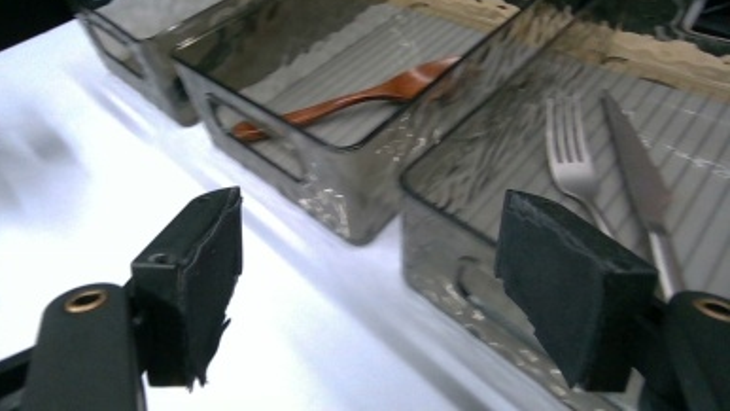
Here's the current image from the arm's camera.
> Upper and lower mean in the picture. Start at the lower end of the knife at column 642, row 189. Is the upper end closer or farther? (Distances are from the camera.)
farther
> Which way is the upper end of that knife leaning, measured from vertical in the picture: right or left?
left
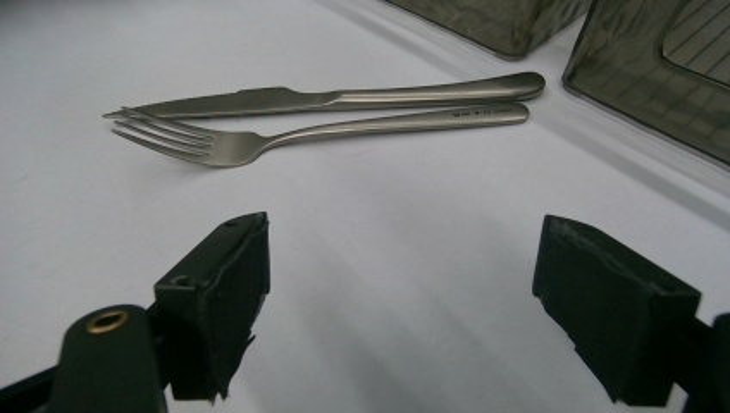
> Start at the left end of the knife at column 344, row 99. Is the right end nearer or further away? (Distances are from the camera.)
nearer
